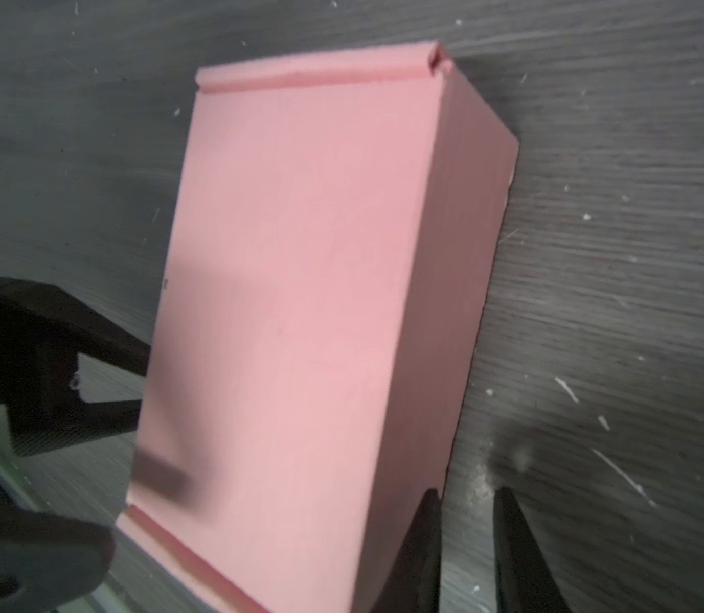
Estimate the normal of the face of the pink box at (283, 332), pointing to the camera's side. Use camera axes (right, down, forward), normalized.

[-0.66, -0.08, -0.75]

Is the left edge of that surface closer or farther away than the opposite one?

farther away

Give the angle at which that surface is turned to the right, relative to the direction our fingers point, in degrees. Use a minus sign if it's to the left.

-27

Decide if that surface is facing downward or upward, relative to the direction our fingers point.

up

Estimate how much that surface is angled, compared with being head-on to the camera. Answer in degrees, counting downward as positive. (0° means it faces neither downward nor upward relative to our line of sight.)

-2

